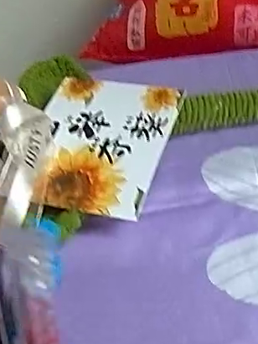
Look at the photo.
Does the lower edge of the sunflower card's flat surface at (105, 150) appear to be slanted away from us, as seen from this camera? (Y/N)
N
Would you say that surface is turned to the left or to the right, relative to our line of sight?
Left.
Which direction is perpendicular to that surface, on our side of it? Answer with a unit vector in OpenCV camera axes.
[-0.07, -0.68, -0.73]
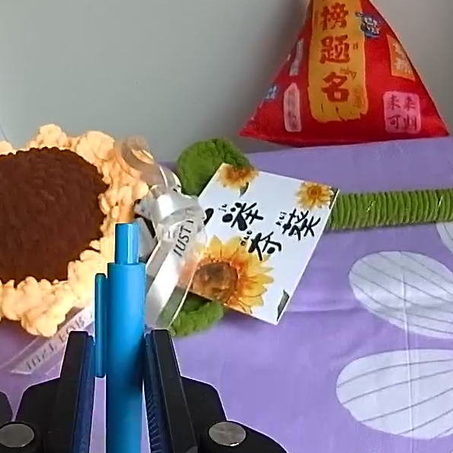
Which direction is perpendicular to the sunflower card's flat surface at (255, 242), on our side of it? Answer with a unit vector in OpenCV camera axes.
[-0.12, -0.67, -0.73]
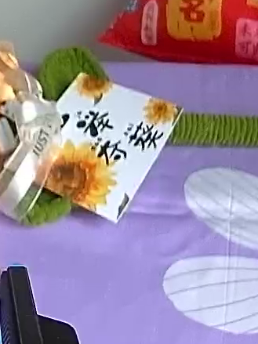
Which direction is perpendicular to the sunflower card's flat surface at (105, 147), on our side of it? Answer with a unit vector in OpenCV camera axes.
[0.04, -0.59, -0.81]
